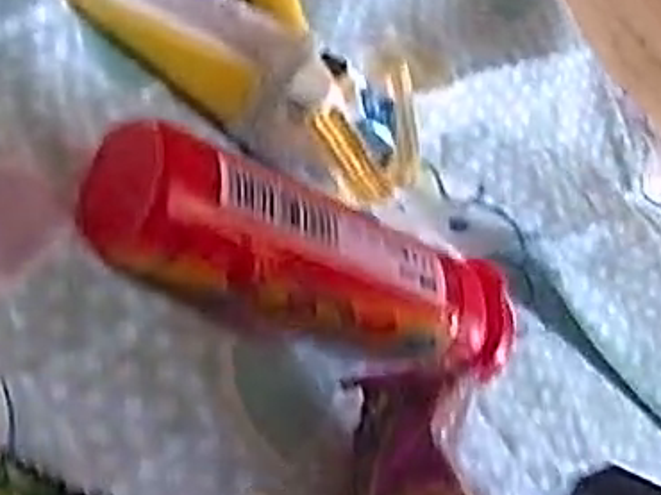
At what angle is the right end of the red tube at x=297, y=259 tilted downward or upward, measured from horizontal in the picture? Downward by 22 degrees.
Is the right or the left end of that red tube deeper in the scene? The right end.
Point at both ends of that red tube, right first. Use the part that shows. x=509, y=348 and x=82, y=173
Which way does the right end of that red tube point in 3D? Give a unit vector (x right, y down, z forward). [0.79, 0.33, 0.52]
